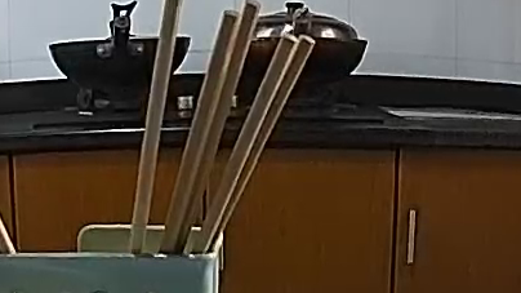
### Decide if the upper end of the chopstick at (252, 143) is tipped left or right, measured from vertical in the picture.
right

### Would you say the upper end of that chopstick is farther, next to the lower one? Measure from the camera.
no

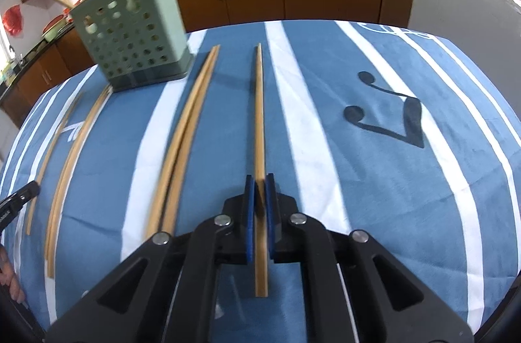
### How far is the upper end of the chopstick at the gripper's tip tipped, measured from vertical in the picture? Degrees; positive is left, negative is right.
1

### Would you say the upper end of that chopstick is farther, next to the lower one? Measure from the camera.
yes

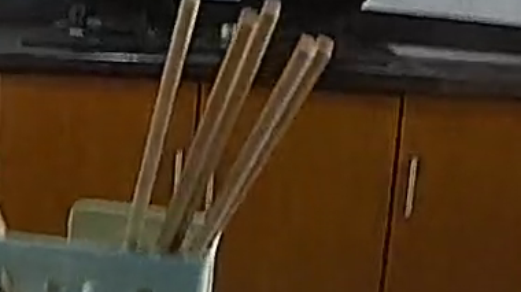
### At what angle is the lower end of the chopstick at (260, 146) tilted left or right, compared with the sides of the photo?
30° left

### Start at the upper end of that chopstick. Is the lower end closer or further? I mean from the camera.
further

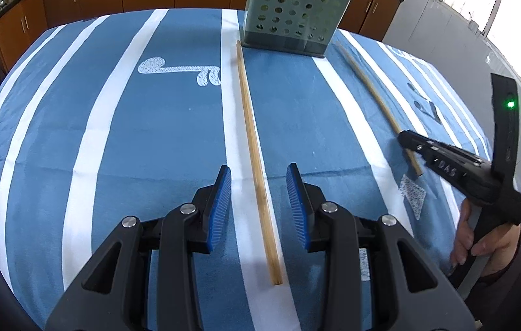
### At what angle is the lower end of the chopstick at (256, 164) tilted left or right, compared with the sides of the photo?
9° right

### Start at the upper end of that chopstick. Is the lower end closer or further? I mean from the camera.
closer

